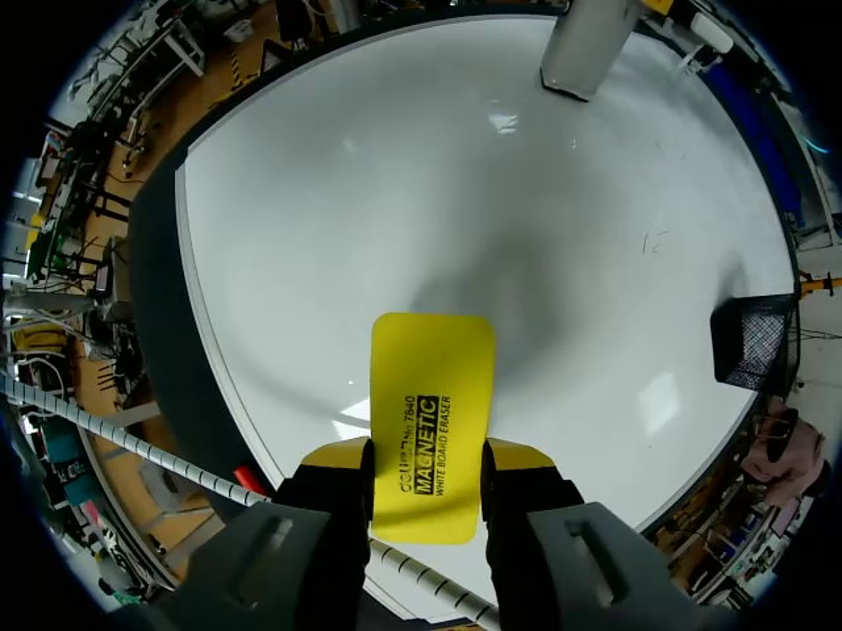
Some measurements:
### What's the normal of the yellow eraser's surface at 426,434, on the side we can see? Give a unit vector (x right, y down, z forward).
x=-0.06, y=-0.08, z=-1.00

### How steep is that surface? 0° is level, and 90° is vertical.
3°

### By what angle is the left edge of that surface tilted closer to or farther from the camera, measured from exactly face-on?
2° farther

